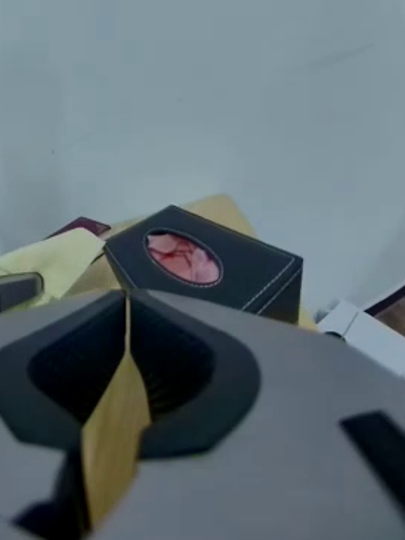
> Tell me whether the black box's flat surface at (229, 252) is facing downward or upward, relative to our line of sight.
Up.
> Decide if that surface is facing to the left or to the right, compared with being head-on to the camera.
Left.
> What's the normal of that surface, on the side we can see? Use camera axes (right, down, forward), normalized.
x=-0.19, y=-0.71, z=-0.68
